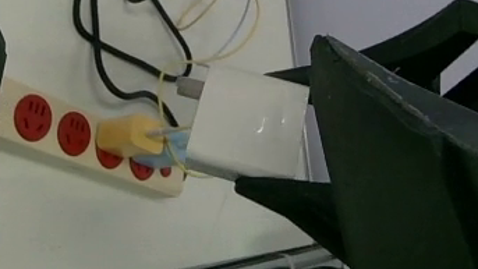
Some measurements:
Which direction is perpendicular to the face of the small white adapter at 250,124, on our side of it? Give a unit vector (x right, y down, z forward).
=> x=0.10, y=-0.30, z=-0.95
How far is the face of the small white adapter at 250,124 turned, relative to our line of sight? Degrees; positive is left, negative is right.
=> -7
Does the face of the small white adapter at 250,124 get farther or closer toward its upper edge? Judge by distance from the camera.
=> Farther
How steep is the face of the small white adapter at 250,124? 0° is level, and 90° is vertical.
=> 53 degrees
